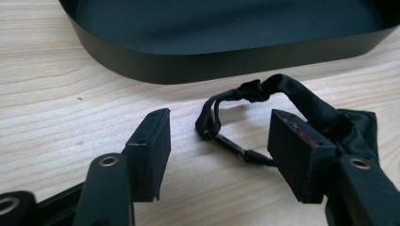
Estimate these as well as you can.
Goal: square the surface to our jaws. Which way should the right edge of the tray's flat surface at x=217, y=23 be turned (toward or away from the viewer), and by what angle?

Turn it 7 deg toward the viewer

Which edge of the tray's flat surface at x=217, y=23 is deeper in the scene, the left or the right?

The right edge

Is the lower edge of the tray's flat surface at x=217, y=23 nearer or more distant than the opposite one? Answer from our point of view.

Nearer

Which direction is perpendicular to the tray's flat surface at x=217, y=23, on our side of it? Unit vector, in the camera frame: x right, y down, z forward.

[0.12, -0.44, -0.89]

